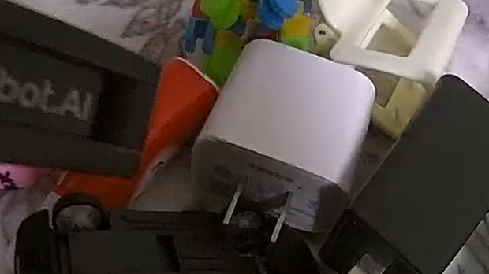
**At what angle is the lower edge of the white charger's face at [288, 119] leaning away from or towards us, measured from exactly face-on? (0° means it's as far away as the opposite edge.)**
Towards us by 40 degrees.

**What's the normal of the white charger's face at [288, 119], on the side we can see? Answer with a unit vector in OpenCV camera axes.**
(0.08, -0.60, -0.80)

